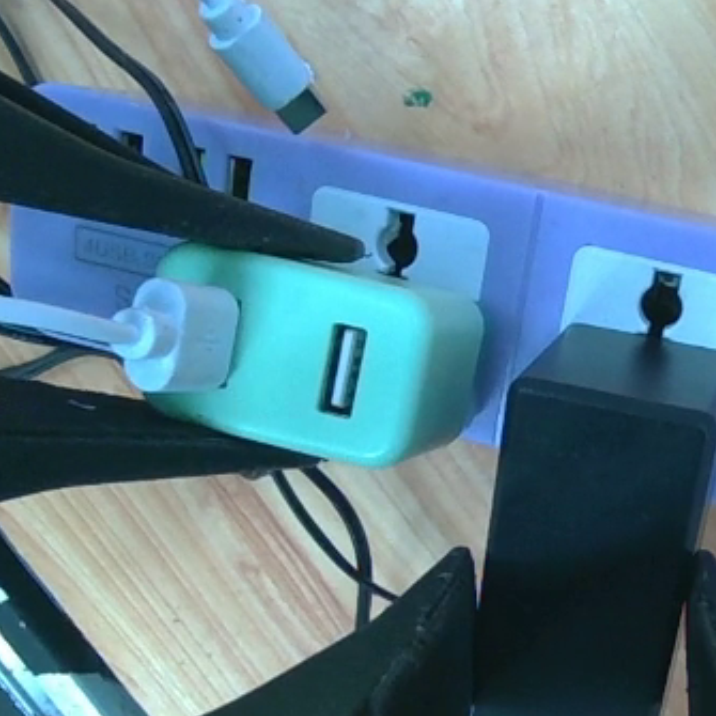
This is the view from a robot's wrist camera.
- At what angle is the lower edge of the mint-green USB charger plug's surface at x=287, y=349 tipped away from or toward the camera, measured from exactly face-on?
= 1° away
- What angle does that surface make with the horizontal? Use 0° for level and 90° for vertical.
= 12°
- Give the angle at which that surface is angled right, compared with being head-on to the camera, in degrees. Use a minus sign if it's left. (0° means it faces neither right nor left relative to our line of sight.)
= -20
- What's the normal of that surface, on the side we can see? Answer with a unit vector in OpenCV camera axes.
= [-0.27, 0.03, -0.96]
